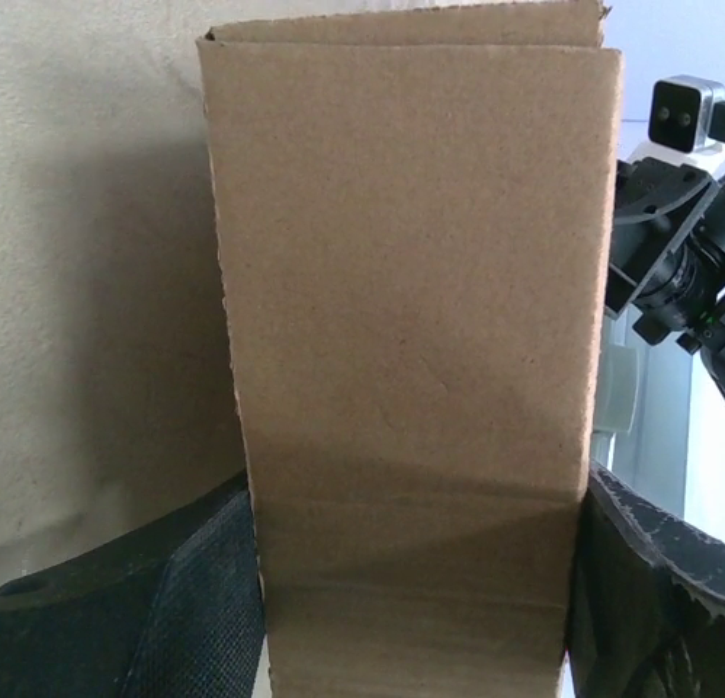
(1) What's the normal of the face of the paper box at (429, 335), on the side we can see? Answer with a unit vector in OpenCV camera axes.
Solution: [-0.19, 0.32, -0.93]
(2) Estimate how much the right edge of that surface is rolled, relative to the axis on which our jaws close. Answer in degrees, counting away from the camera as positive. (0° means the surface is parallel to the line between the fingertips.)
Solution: -3
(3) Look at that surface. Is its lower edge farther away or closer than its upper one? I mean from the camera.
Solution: farther away
